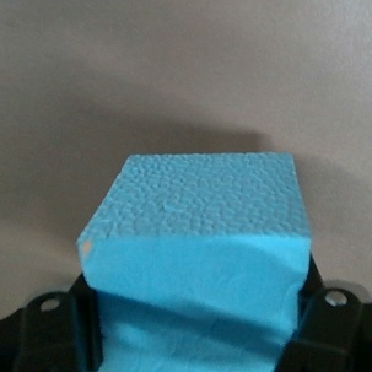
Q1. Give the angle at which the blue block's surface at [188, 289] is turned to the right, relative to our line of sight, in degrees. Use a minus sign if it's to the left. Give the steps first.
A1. Normal (right, down, forward): x=-0.11, y=0.40, z=-0.91
Result: -7

